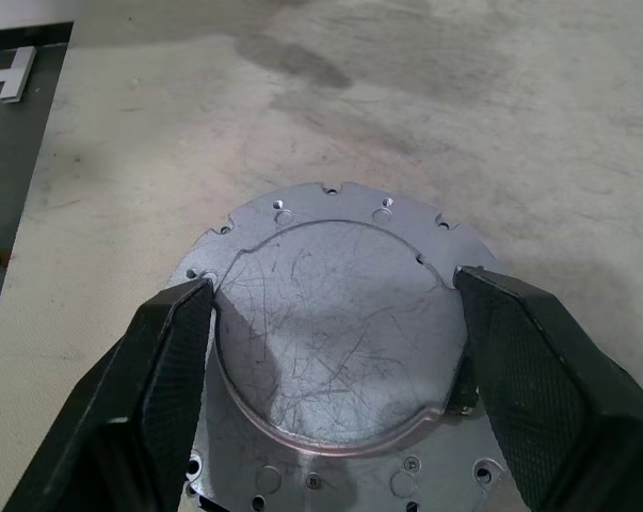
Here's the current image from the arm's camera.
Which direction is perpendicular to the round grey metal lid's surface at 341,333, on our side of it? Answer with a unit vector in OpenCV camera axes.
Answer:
[-0.02, -0.48, -0.88]
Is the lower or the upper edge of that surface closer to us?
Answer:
lower
